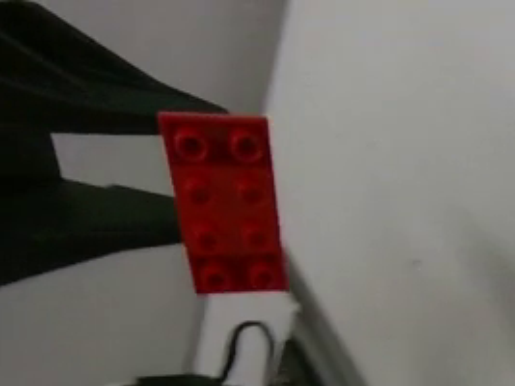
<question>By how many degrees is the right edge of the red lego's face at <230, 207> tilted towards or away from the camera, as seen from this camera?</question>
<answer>2° away from the camera</answer>
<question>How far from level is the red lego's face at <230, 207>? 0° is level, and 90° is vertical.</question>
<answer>77°</answer>
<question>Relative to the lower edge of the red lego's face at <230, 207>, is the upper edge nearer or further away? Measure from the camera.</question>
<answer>nearer</answer>
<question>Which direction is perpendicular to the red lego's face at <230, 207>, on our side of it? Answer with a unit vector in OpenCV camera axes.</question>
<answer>[0.05, 0.39, -0.92]</answer>
